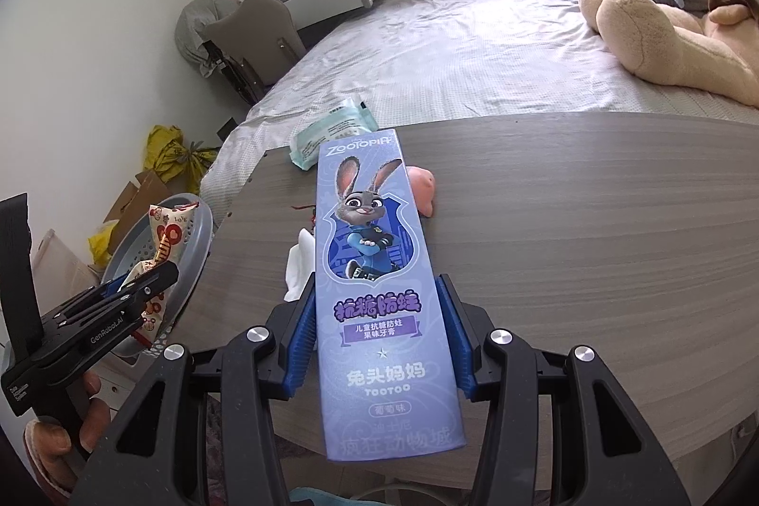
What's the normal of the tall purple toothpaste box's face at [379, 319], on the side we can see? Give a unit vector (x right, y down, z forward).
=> (-0.16, -0.50, -0.85)
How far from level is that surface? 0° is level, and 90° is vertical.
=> 10°.
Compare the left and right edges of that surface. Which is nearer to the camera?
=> The right edge.
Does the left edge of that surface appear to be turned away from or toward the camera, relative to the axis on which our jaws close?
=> Away from the camera.
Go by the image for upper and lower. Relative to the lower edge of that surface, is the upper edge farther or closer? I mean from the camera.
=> Farther.
